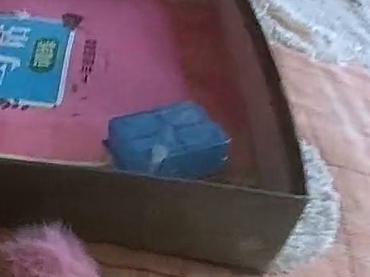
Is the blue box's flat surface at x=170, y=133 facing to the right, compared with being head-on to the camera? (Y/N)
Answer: Y
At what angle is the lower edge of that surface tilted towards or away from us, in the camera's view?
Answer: 50 deg towards
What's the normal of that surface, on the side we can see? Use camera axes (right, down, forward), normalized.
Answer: x=0.16, y=-0.76, z=-0.64
